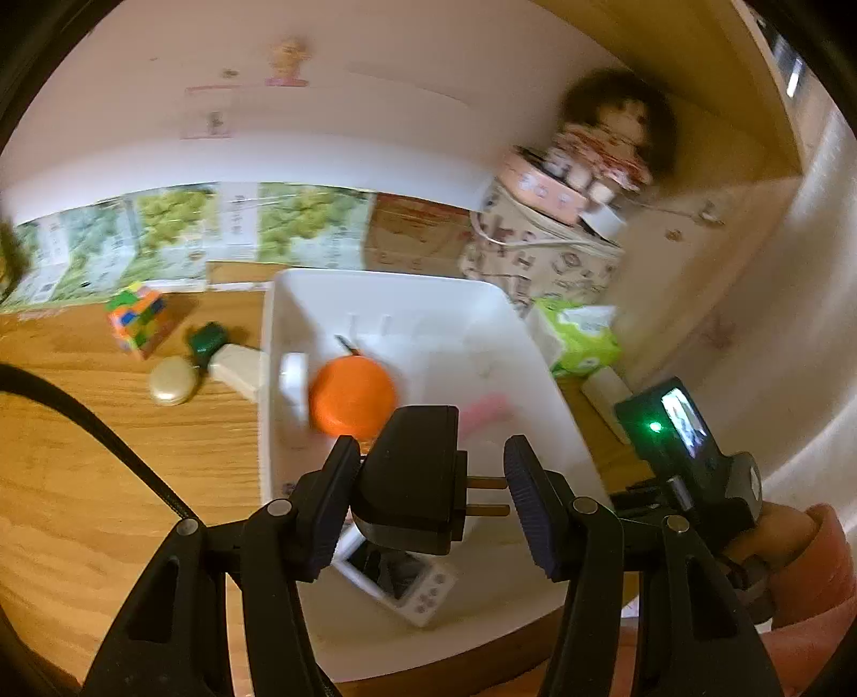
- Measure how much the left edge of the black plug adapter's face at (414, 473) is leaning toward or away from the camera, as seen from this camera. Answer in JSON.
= {"direction": "away", "degrees": 2}
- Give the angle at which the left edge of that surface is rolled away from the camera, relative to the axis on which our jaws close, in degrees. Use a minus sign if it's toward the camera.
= 1
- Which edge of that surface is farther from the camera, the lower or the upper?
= upper
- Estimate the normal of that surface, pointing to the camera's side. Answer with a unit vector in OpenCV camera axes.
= x=0.00, y=-0.78, z=-0.62
